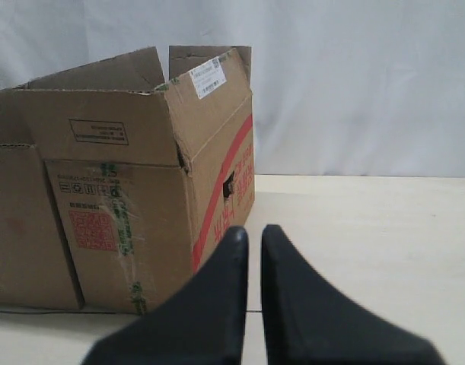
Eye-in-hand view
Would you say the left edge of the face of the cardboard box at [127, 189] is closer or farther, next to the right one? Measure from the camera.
Farther.
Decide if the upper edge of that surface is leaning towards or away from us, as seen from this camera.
Towards.
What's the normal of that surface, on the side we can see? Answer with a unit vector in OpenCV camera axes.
x=-0.18, y=0.48, z=-0.86
